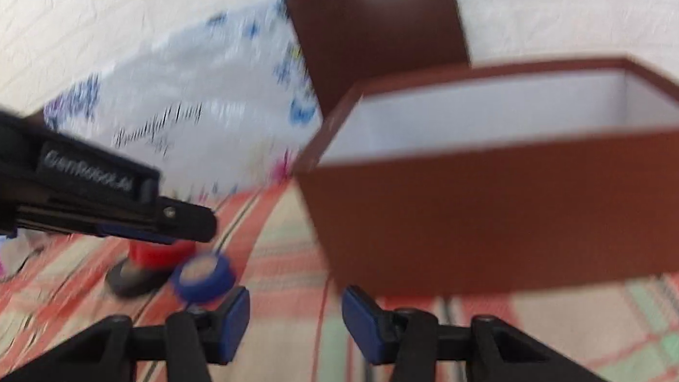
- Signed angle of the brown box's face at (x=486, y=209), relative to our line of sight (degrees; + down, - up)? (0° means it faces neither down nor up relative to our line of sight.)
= 35
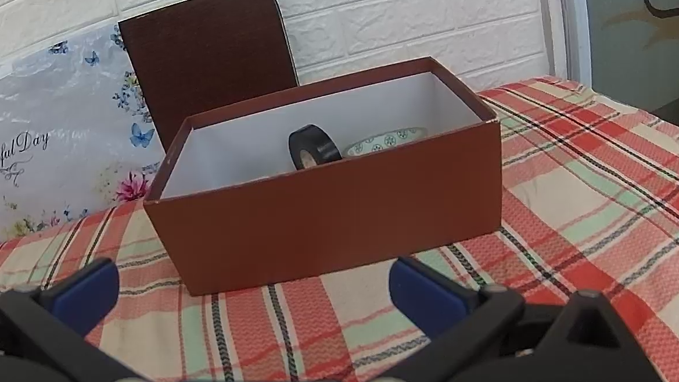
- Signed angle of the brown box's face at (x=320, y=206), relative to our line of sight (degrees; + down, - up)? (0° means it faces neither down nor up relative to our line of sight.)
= 36
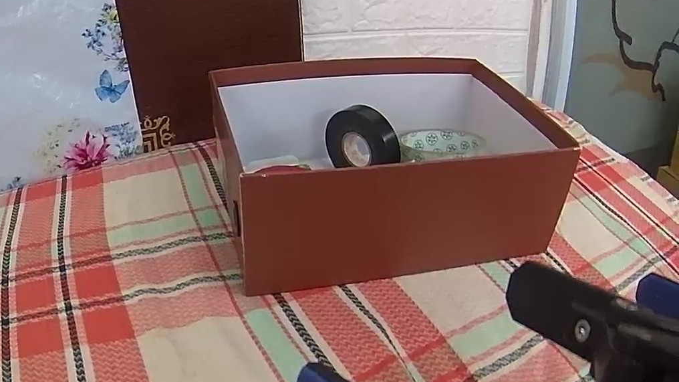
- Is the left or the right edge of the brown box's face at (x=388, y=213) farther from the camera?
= the right edge
